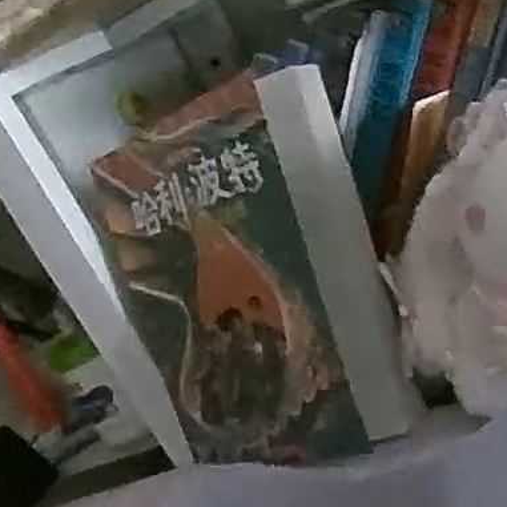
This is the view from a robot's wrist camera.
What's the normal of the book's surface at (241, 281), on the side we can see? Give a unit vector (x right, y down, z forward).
x=-0.71, y=0.22, z=-0.67
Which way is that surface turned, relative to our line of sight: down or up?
down
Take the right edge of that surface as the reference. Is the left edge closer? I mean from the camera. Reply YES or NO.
NO
